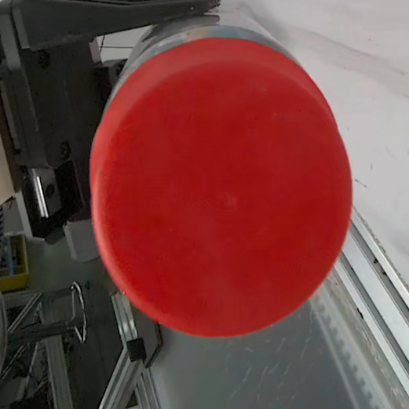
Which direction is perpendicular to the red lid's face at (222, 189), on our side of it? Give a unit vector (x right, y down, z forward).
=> (0.05, 0.36, -0.93)
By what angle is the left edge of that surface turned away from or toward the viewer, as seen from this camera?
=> 5° toward.
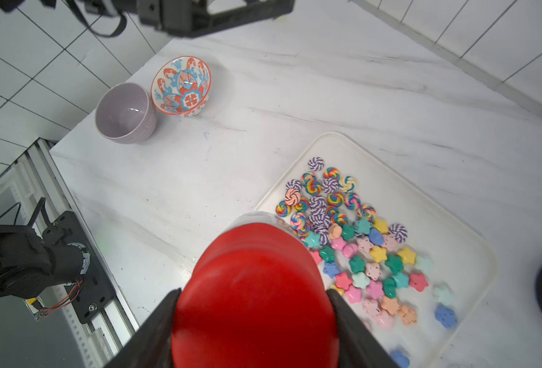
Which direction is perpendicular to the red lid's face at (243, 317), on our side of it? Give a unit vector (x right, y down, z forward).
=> (-0.04, -0.14, -0.99)
